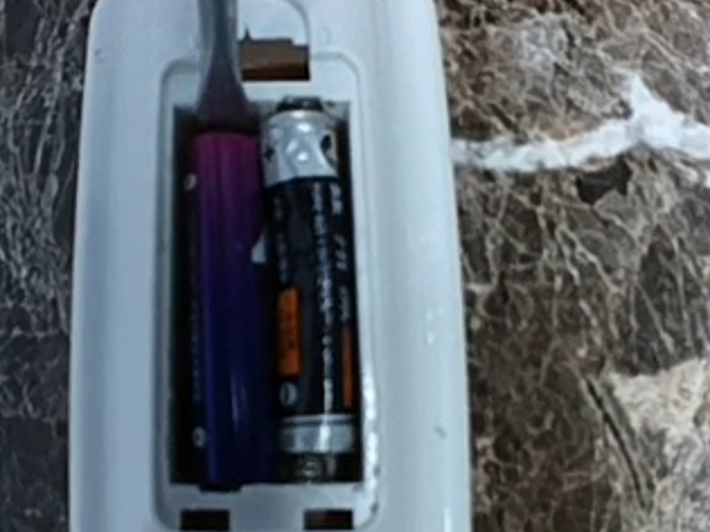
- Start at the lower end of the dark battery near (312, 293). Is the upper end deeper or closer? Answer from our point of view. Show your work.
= Ends: upper (298, 104); lower (324, 483)
Axis, lower to upper (right, down, forward): [-0.08, -0.97, 0.21]
Result: Deeper
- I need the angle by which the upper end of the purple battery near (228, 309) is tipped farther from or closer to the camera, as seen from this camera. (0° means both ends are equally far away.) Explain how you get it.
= Ends: upper (221, 131); lower (236, 488)
Axis, lower to upper (right, down, forward): [-0.07, -0.97, 0.21]
Result: Farther by 10°
